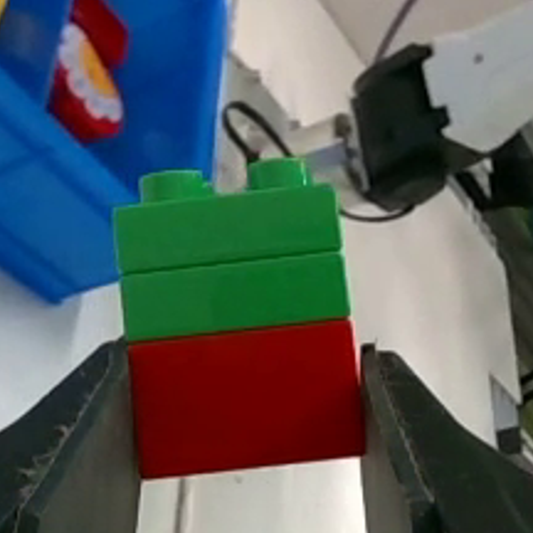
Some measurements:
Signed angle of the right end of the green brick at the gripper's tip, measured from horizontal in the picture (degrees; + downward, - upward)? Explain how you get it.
Ends: right (x=347, y=282); left (x=123, y=312)
Result: -7
